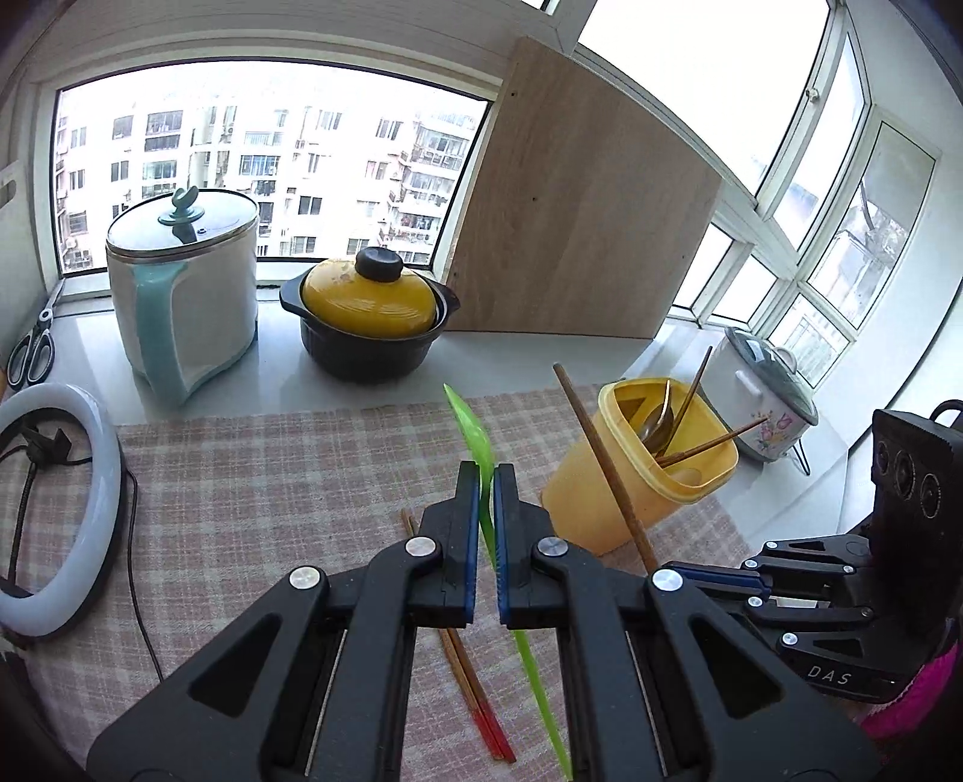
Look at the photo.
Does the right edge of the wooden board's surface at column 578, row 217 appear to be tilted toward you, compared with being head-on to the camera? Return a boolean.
False
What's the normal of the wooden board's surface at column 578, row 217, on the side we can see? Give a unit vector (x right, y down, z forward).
(0.45, 0.62, -0.64)
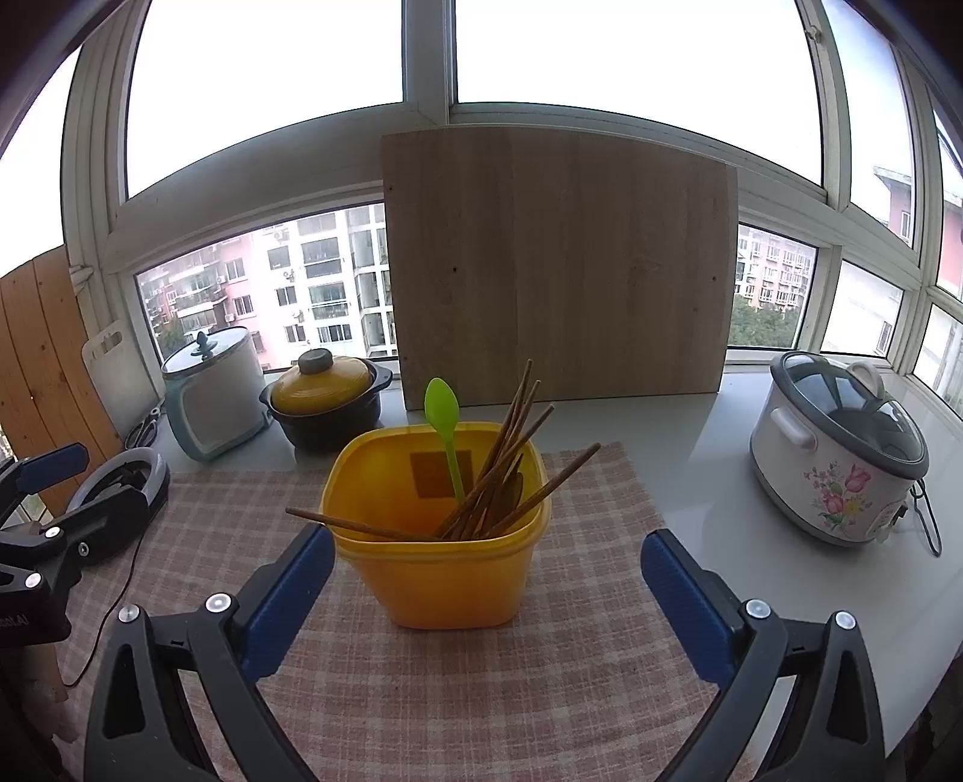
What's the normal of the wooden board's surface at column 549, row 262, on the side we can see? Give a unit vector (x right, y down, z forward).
(0.06, 0.39, -0.92)
